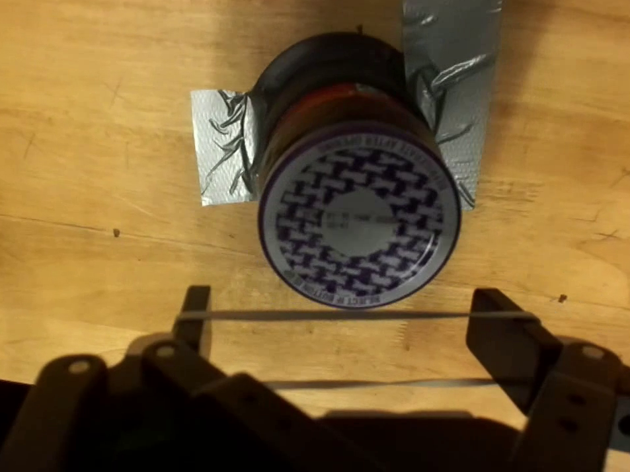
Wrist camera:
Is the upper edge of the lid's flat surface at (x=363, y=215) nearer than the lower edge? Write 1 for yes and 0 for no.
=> 1
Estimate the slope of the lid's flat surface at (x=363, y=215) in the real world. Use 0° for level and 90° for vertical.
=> 5 degrees
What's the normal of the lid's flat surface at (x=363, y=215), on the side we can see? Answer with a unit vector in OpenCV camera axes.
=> x=0.02, y=0.49, z=-0.87
